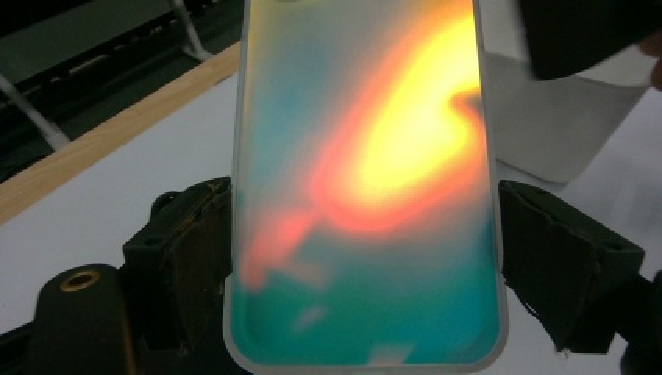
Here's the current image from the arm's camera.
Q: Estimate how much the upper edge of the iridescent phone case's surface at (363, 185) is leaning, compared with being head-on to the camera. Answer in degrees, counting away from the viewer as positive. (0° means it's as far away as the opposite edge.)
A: 12
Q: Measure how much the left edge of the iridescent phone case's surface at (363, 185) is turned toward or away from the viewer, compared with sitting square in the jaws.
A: 0°
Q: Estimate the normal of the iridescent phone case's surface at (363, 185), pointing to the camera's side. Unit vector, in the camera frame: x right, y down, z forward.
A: (-0.01, -0.20, -0.98)
